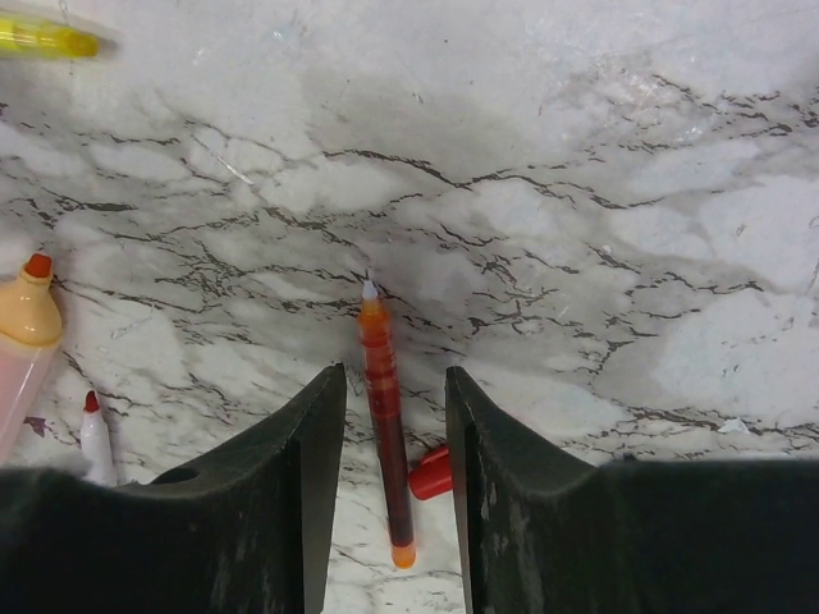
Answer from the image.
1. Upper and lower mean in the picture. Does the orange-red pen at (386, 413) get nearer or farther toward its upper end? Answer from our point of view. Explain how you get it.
Ends: upper (367, 274); lower (407, 567)
Axis, lower to upper (right, down, forward): (-0.08, -0.88, -0.46)
Result: Nearer
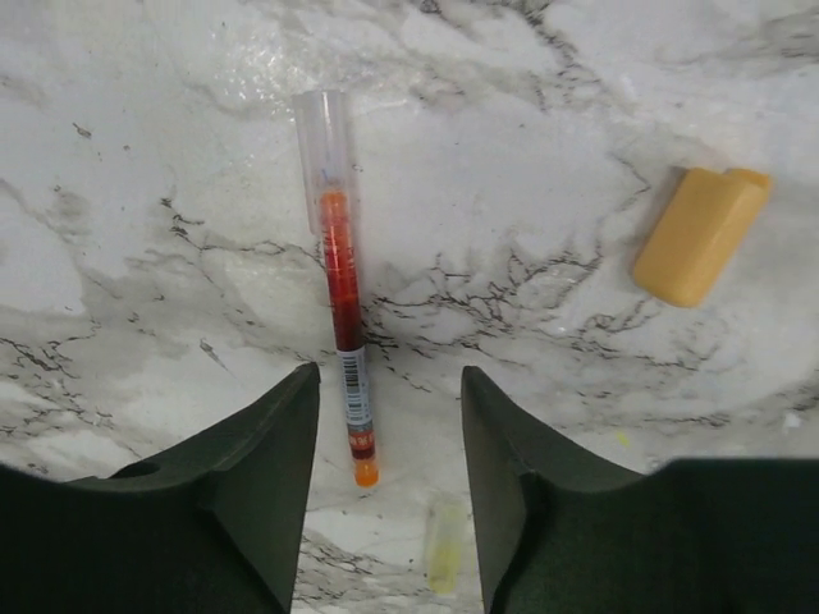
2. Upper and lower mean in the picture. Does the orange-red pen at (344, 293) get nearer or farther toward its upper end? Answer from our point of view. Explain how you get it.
Ends: upper (318, 90); lower (369, 487)
Axis, lower to upper (right, down, forward): (-0.09, -0.96, -0.25)
Result: Nearer
